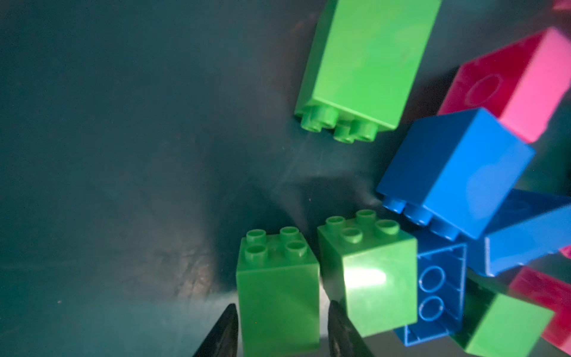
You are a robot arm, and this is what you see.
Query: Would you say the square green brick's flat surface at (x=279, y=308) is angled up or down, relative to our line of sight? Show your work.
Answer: Normal (right, down, forward): (0.09, 0.08, -0.99)
Result: Down
